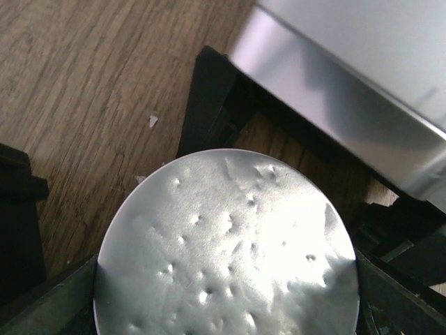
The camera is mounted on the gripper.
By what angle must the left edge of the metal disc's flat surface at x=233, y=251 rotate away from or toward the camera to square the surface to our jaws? turn it away from the camera by 1°
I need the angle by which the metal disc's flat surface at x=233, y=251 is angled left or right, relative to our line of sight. right by 2°
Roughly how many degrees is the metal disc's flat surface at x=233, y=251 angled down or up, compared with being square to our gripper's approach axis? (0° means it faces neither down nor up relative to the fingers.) up by 42°
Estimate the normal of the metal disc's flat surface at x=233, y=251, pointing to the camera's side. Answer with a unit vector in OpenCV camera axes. [0.01, -0.30, -0.95]
